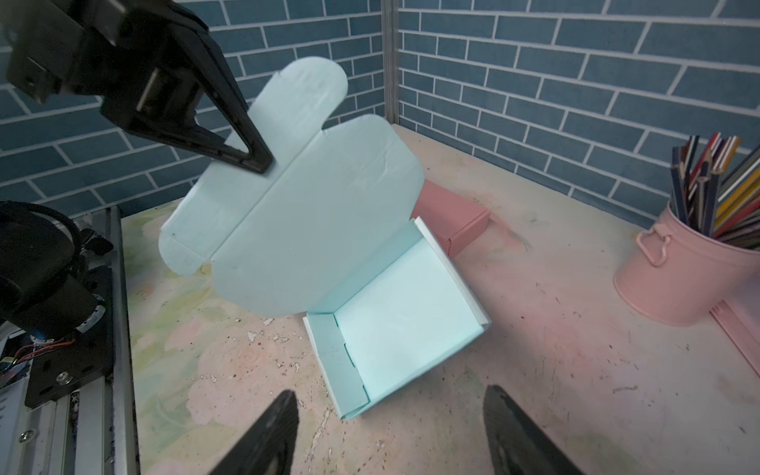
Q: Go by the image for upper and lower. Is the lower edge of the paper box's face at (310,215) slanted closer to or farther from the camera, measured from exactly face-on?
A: farther
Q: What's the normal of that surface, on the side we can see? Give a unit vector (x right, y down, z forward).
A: [0.13, 0.52, -0.85]
